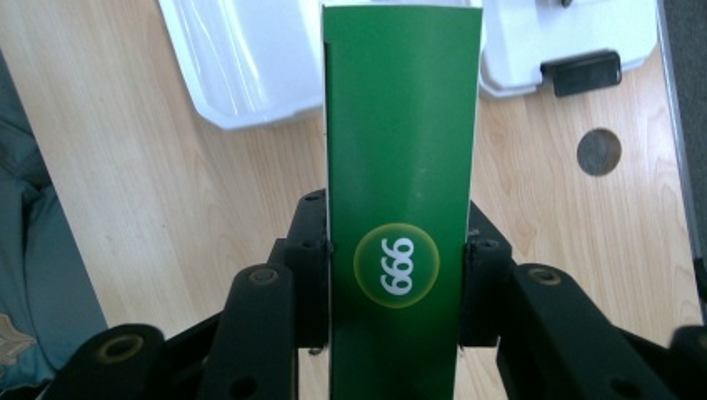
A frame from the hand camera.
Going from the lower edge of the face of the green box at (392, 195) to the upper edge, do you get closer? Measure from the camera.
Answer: Yep
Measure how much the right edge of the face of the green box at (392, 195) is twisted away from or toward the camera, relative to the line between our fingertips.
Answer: 1 degree toward
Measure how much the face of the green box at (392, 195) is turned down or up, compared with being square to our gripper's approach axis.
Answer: 6 degrees up
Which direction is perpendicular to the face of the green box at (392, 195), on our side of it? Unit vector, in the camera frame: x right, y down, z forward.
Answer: (-0.01, 0.21, -0.98)
